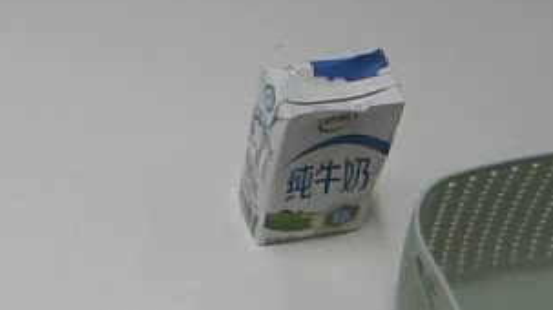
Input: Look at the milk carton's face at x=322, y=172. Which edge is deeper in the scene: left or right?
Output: Right.
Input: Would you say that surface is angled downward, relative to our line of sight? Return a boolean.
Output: True
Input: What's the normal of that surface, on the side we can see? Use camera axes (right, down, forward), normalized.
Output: x=0.34, y=0.63, z=-0.70
